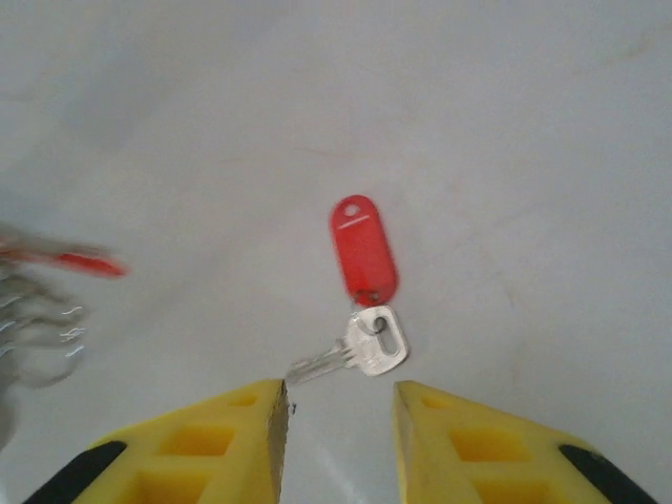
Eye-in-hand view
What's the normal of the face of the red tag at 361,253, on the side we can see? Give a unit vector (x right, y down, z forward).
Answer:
[-0.43, -0.25, -0.87]
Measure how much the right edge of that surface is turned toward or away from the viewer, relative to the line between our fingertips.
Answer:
toward by 25°
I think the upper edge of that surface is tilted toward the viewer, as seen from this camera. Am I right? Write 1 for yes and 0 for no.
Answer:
0
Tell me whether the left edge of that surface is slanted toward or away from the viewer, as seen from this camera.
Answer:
away
